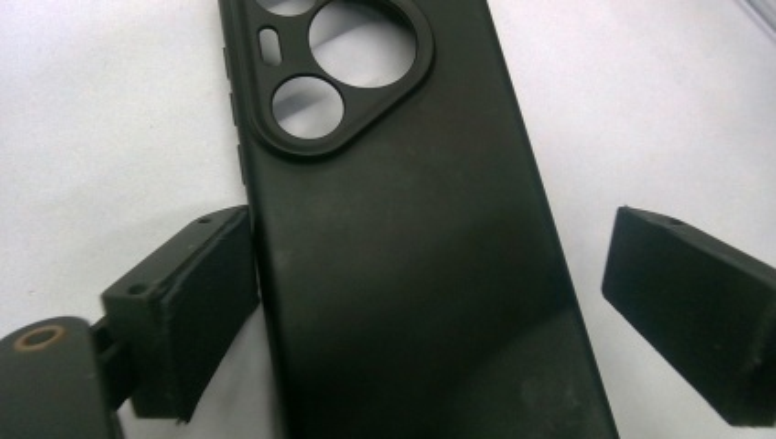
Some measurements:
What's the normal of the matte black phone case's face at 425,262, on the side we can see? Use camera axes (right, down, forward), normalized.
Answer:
[0.15, -0.23, -0.96]
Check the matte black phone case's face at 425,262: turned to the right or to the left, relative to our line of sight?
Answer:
Right
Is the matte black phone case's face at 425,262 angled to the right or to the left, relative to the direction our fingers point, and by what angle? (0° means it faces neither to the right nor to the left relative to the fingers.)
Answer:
10° right
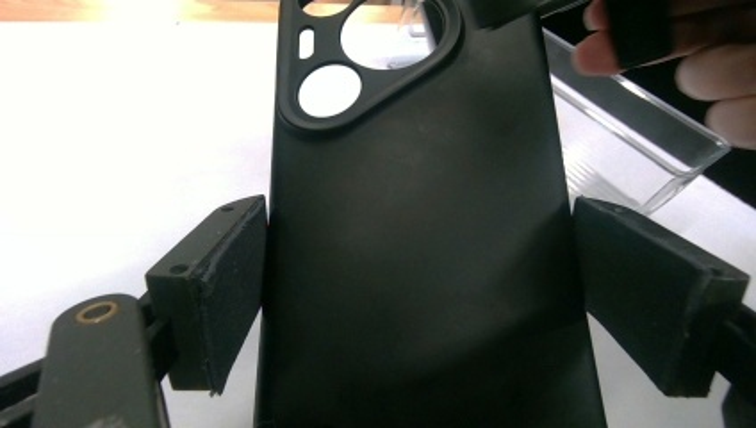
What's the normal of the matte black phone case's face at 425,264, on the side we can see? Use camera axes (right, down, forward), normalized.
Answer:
[-0.11, -0.24, -0.96]
